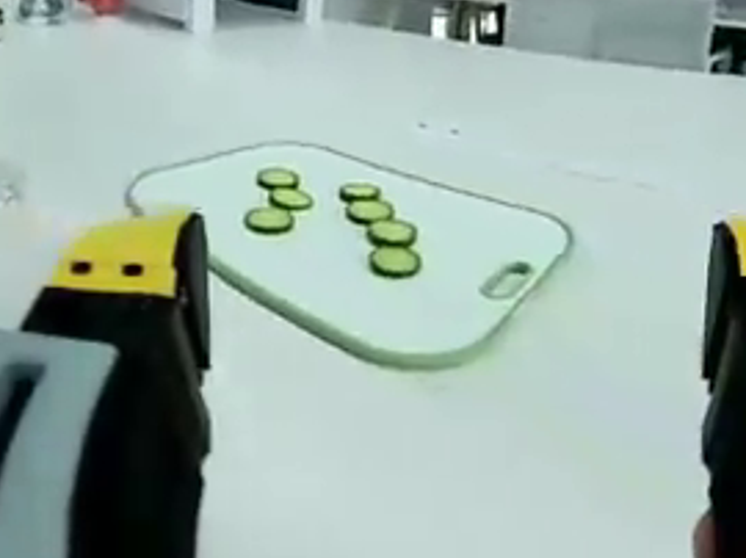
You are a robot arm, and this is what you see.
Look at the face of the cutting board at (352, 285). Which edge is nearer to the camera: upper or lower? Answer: The lower edge
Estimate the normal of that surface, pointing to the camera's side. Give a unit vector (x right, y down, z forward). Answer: (0.04, -0.84, -0.54)
